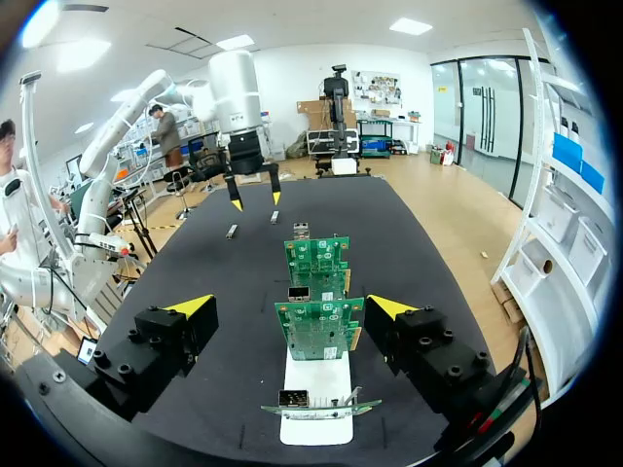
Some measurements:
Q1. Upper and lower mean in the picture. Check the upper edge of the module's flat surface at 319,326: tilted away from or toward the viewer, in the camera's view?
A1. Toward

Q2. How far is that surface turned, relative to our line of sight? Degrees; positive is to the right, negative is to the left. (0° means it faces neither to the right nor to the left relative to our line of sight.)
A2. 3

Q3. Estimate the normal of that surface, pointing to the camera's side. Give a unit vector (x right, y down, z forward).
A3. [0.01, 0.57, -0.82]

